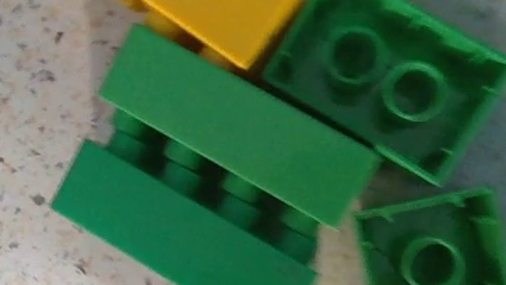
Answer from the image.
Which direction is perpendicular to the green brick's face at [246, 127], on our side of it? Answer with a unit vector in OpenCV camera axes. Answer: (-0.11, -0.09, -0.99)
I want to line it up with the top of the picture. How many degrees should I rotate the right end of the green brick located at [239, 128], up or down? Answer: turn it 31° up
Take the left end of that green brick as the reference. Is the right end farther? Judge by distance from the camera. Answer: no
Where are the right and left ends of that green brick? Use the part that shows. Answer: [357, 200] and [117, 55]
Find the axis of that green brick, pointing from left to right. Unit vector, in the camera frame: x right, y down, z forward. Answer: (0.85, 0.51, -0.14)
